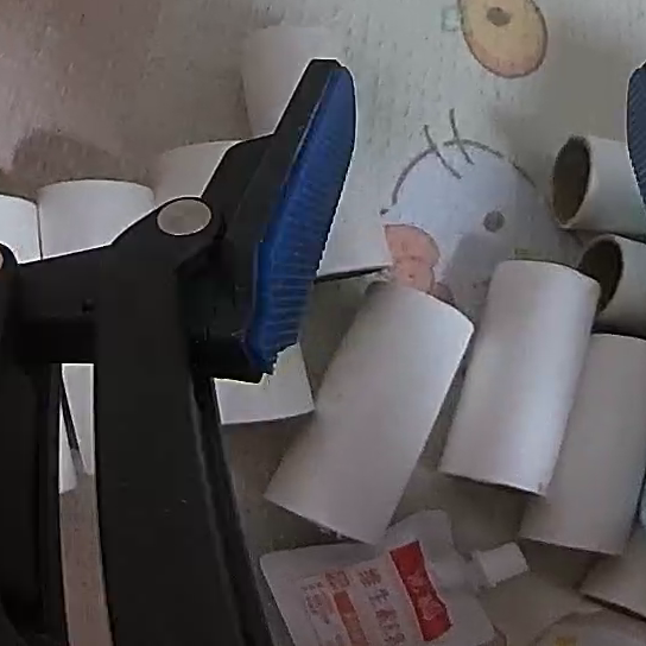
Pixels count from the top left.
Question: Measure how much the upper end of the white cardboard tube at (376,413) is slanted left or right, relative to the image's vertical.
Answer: 24° right

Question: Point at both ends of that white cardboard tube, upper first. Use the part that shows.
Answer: (428,294) and (324,528)

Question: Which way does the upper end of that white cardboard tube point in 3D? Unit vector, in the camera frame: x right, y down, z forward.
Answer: x=0.43, y=-0.88, z=0.20

